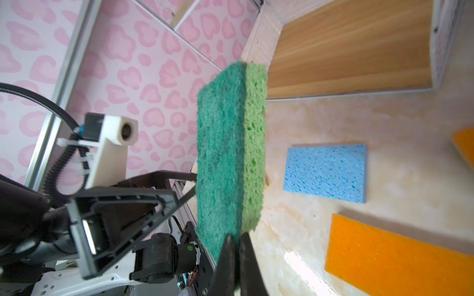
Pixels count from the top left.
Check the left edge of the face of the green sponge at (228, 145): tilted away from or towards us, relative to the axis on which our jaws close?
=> Away.
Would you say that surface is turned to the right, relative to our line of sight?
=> No.
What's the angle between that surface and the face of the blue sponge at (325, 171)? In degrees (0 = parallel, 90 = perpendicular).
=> 19°.
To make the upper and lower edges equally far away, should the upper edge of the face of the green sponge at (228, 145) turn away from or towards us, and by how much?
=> Turn it 1° towards us.
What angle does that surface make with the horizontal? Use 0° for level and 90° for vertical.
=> 19°.
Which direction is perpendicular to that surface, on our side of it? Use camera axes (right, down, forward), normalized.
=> [-0.86, 0.00, -0.51]
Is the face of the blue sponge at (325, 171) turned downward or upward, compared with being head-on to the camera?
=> Up.
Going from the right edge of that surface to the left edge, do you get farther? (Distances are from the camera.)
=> Yes.
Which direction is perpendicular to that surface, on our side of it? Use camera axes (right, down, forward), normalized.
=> [-0.74, -0.29, -0.61]
